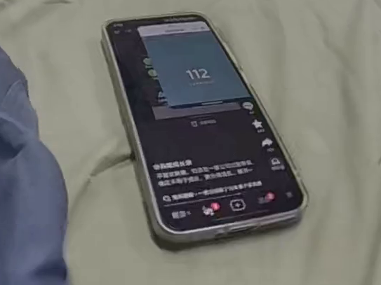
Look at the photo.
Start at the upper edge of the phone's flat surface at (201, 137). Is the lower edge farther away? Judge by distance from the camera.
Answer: No.
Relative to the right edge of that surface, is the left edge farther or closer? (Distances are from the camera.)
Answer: Closer.
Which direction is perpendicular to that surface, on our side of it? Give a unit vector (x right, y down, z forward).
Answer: [0.20, -0.63, -0.75]
